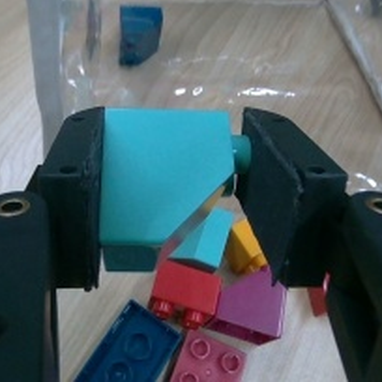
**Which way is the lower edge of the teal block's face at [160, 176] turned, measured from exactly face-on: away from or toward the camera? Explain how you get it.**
Normal (right, down, forward): [0.10, -0.44, -0.89]
Result: Toward

